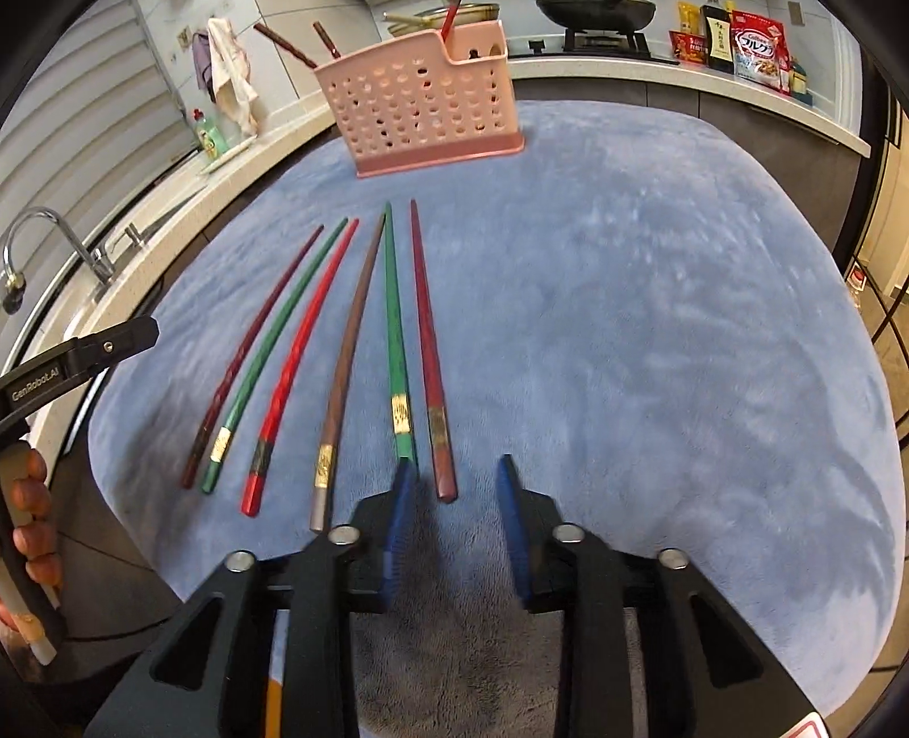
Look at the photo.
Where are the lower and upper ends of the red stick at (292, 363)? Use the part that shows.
(248, 515) and (357, 218)
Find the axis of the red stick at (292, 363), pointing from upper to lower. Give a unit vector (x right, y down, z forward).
(-0.06, 0.82, -0.57)
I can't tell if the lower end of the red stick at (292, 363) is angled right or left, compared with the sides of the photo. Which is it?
left
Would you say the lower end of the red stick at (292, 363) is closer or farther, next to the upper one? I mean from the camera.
closer
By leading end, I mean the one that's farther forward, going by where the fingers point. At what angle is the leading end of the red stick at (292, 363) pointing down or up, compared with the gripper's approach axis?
up by 42 degrees
